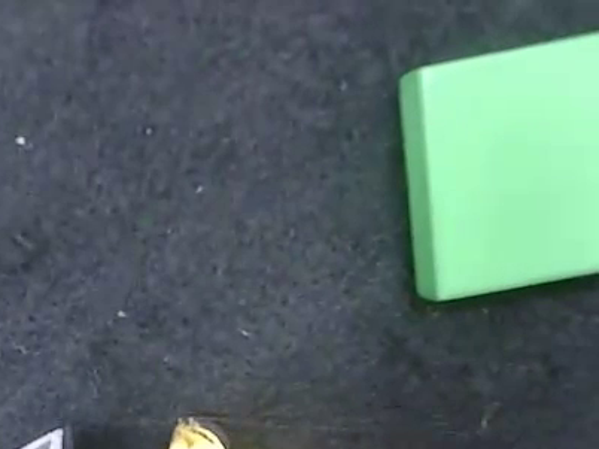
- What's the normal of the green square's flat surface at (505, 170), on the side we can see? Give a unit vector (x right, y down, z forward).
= (0.24, 0.05, -0.97)
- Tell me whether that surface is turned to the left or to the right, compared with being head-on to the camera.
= right
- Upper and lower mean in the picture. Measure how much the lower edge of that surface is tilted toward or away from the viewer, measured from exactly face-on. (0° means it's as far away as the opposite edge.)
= 0°
